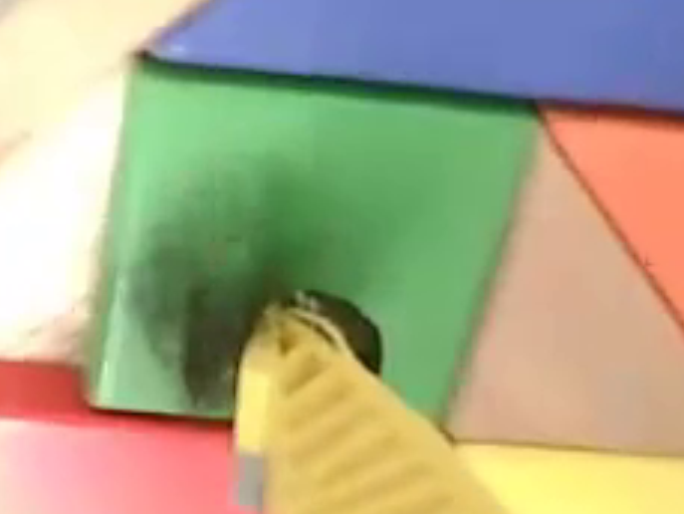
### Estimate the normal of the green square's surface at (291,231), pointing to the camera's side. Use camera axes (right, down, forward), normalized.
(0.20, 0.55, -0.81)

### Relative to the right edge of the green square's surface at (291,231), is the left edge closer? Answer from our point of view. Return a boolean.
true

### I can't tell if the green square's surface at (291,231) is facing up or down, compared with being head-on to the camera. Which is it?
down

